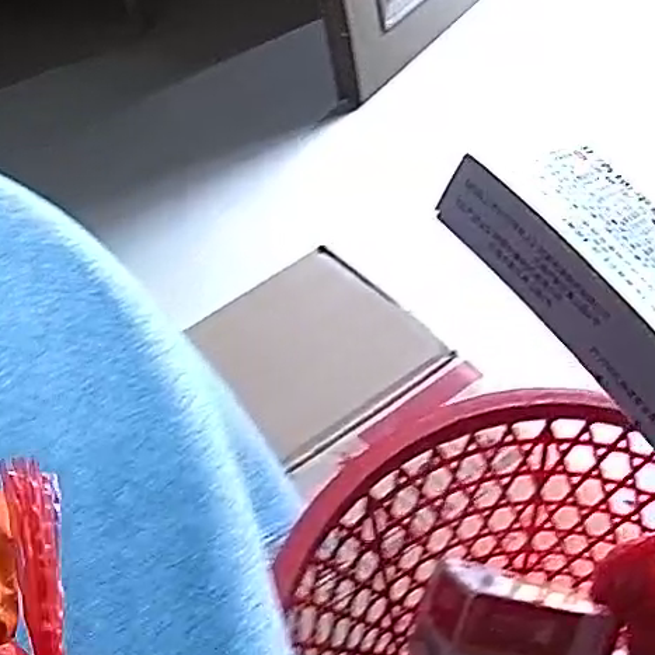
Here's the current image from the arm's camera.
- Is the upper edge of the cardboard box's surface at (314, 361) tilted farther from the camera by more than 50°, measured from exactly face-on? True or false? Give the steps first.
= Normal (right, down, forward): [0.00, -0.68, -0.73]
Result: False
